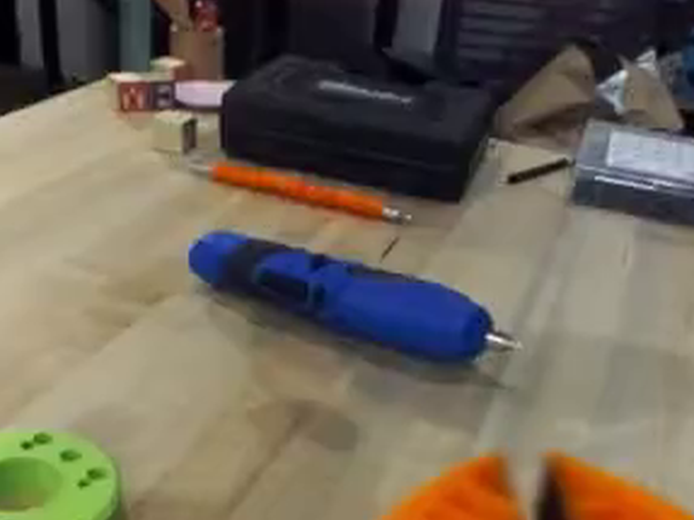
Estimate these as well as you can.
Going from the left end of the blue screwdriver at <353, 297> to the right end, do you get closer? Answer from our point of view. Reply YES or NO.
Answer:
YES
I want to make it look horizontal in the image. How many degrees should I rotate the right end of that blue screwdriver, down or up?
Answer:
Turn it up by 17°
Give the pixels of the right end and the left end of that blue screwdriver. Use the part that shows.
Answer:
<516, 347> and <190, 248>
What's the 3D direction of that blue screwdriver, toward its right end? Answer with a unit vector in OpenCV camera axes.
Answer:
x=0.89, y=0.25, z=-0.38
